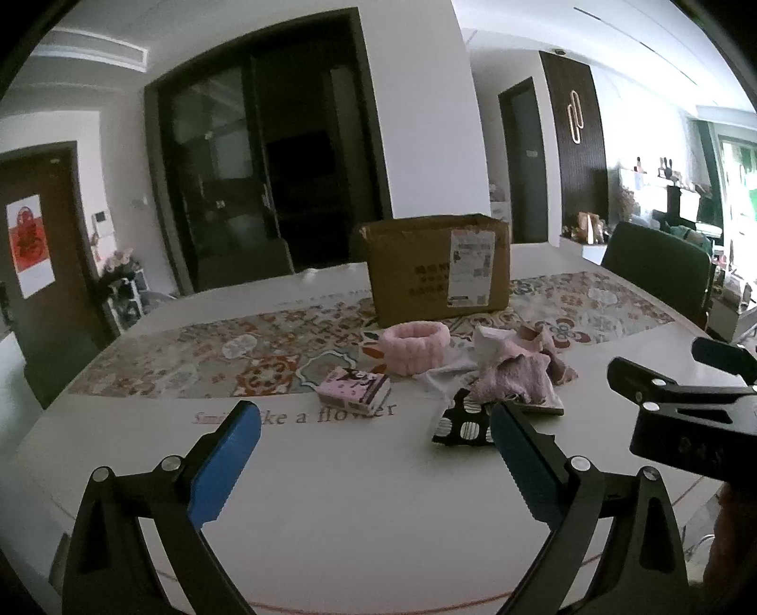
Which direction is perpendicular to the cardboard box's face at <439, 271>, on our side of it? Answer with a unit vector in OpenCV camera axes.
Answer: x=0.06, y=0.41, z=-0.91
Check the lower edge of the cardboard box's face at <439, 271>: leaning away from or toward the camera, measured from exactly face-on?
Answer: Away.
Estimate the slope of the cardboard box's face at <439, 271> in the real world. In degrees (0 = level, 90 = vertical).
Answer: 90 deg.
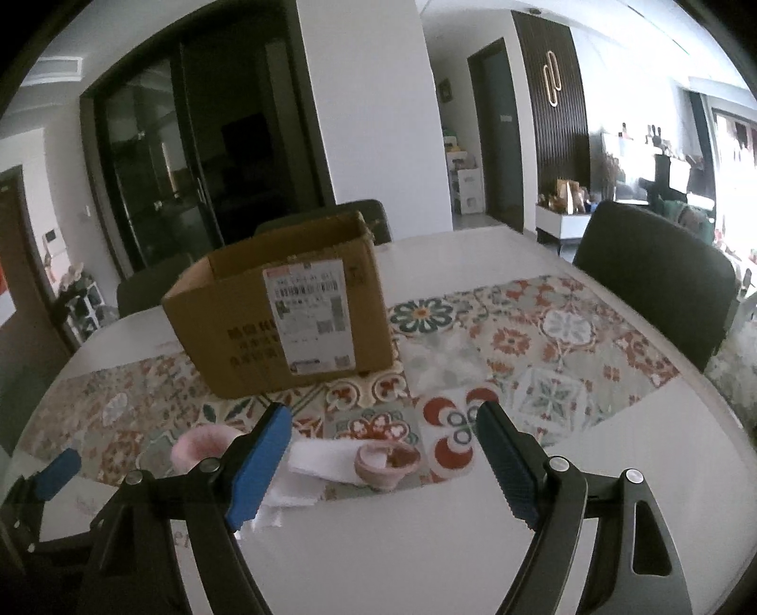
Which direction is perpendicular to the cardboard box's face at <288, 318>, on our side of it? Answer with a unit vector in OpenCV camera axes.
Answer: x=0.14, y=0.50, z=-0.86
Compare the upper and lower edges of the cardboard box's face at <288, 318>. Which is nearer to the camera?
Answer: Upper.
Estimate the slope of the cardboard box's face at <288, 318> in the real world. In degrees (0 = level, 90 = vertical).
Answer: 89 deg.
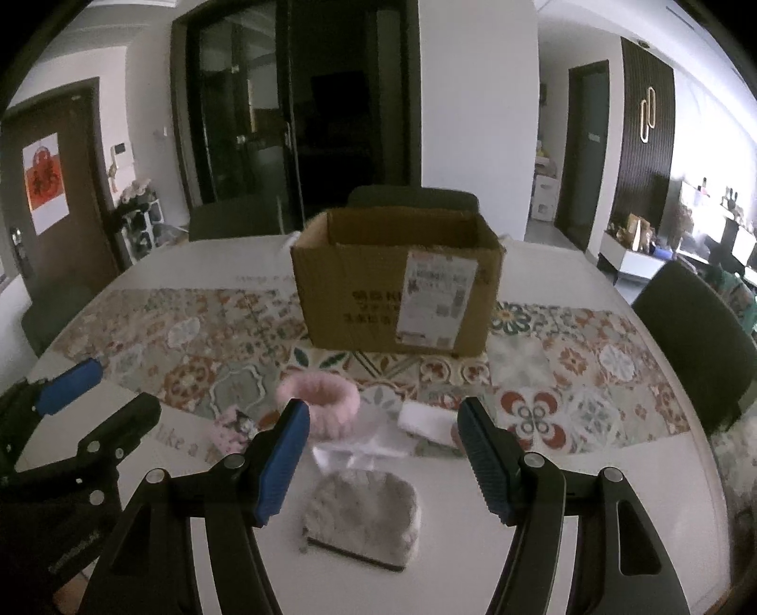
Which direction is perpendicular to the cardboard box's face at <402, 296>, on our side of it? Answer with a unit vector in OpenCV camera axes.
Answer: x=-0.11, y=0.59, z=-0.80
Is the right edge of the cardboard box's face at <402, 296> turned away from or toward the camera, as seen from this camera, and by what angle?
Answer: Toward by 3 deg.
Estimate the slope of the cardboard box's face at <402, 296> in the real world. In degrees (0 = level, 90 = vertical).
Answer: 89 deg.
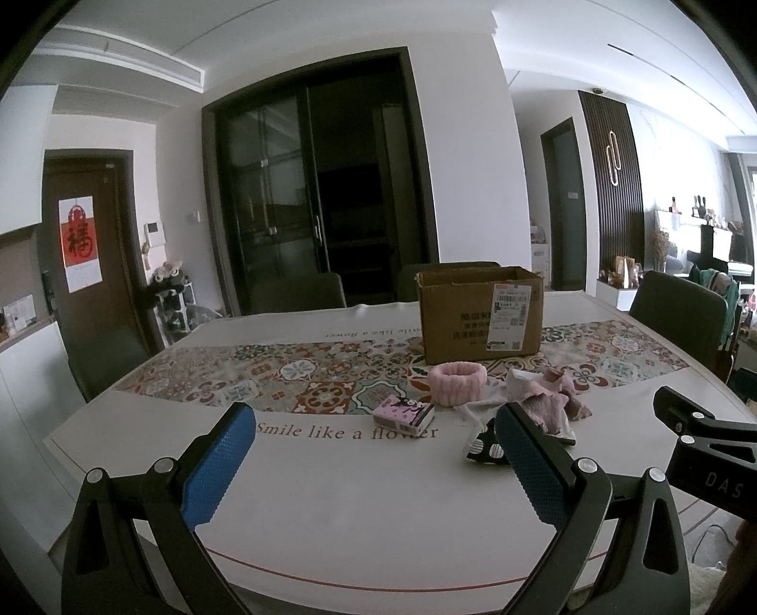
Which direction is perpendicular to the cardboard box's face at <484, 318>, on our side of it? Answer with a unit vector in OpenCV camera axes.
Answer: x=-0.09, y=0.30, z=-0.95
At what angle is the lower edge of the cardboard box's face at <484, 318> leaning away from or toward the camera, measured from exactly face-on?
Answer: Away by 20 deg.
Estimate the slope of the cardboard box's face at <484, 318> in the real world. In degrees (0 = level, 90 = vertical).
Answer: 89 deg.
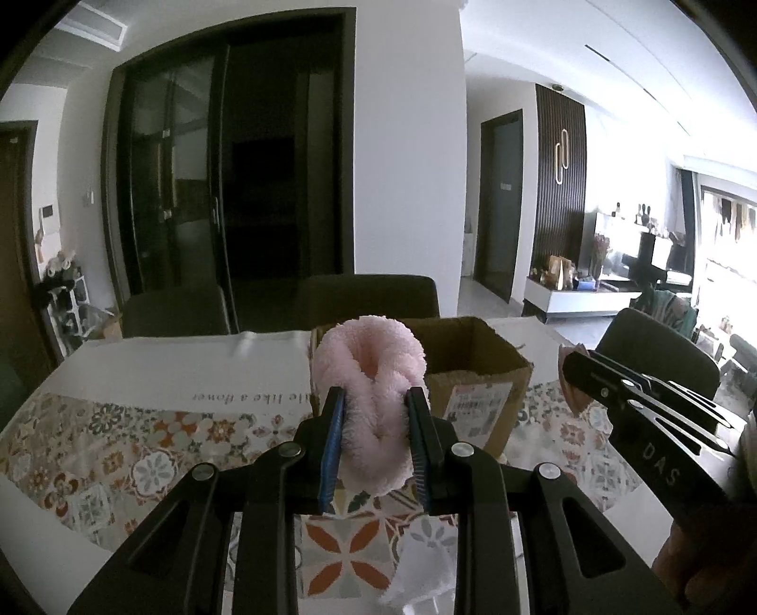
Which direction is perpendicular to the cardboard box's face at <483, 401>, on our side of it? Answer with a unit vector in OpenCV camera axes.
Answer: x=0.19, y=0.37, z=-0.91
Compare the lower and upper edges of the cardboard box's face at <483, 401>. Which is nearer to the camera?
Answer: Upper.
